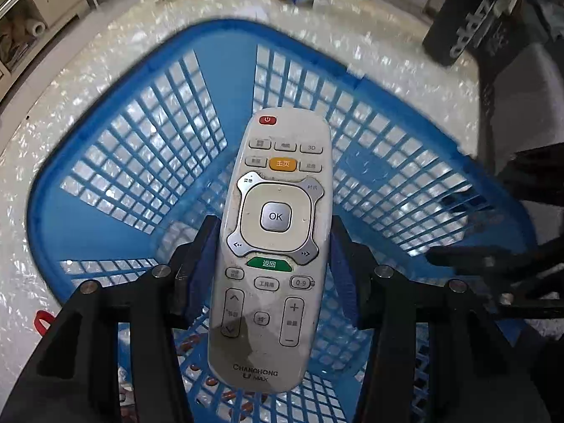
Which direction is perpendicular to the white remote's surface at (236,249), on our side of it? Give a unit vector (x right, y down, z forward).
(0.01, -0.21, -0.98)

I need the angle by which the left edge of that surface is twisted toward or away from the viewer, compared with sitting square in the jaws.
Away by 1 deg.

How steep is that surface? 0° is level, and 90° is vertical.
3 deg.

